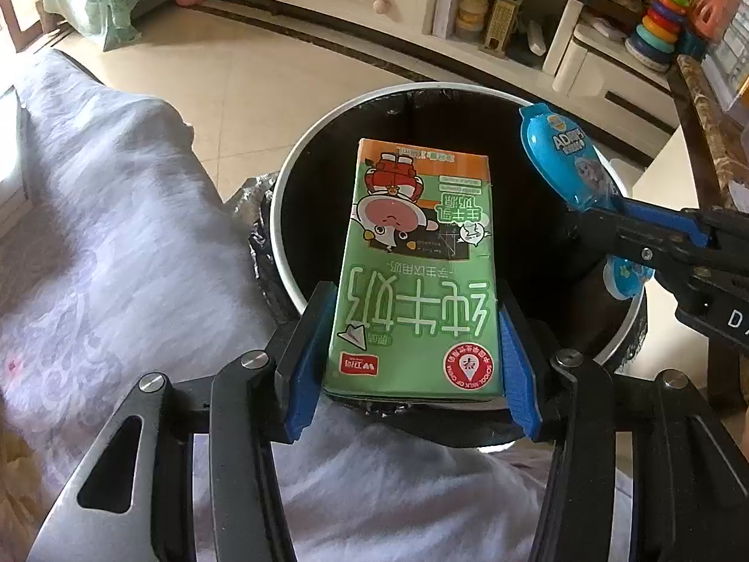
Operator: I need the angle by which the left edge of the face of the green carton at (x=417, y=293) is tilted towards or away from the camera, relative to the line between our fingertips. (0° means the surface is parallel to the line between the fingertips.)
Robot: 6° towards
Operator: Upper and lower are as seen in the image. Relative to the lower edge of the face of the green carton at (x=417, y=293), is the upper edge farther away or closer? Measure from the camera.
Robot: farther away
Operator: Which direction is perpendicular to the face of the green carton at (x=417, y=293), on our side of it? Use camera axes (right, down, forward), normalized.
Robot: [0.04, -0.38, -0.92]
